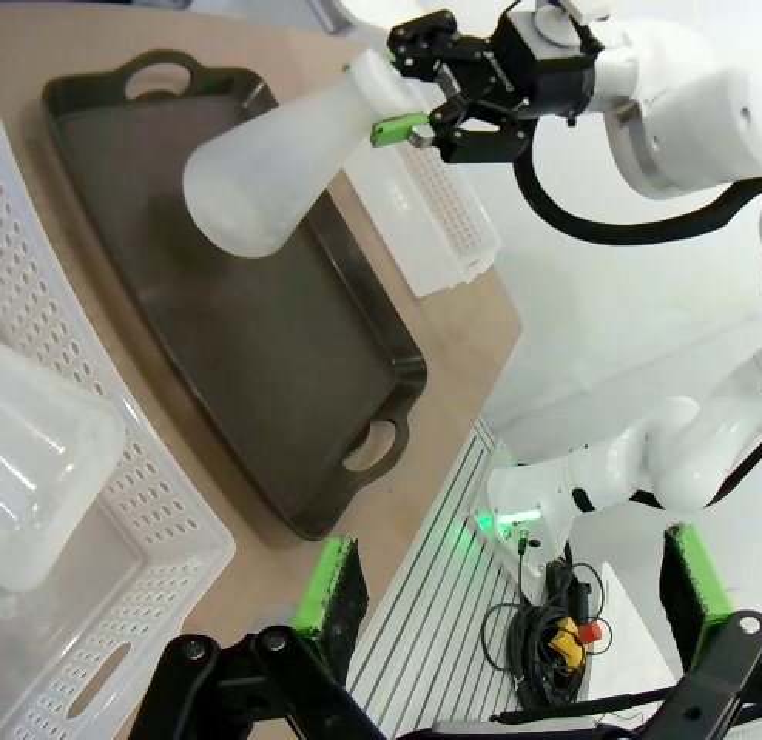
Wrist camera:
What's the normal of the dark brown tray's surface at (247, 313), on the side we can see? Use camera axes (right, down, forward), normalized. [0.77, -0.35, -0.54]
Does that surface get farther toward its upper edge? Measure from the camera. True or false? True.
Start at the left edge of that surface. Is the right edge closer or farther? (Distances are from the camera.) Farther.
